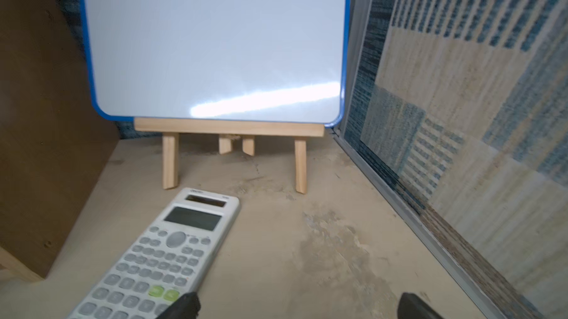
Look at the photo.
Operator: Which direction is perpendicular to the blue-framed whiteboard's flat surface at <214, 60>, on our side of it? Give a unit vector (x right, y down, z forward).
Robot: x=0.03, y=0.07, z=-1.00
